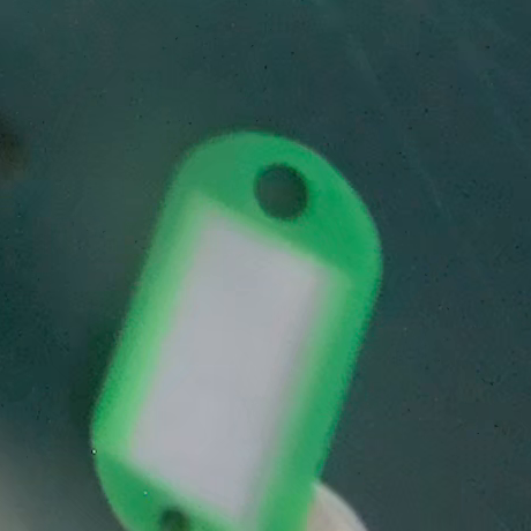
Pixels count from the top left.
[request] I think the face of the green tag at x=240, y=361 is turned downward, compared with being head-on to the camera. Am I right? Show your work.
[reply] Normal (right, down, forward): (0.42, 0.32, -0.85)
Result: yep
